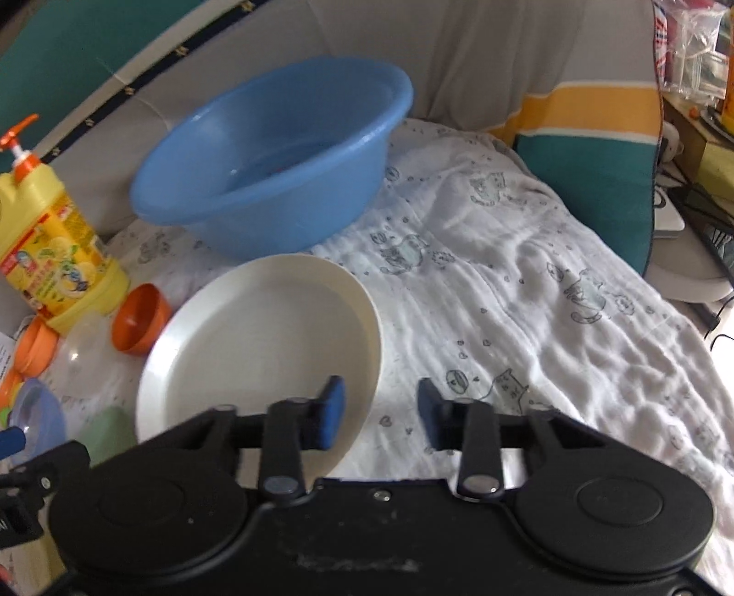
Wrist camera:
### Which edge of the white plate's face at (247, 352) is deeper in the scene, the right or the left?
the left edge

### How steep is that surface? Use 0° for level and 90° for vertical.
1°

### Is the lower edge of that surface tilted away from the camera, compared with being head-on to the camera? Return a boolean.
false

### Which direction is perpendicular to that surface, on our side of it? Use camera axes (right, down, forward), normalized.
[-0.27, -0.60, -0.75]

